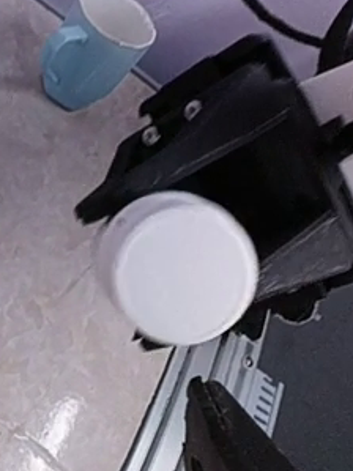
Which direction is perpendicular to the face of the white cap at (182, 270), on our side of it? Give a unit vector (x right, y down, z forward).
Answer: [0.12, 0.05, -0.99]
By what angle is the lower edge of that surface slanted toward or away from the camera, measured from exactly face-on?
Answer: away from the camera by 6 degrees
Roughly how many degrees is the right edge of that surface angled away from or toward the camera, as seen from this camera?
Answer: away from the camera by 7 degrees
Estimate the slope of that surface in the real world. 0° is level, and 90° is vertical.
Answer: 44 degrees
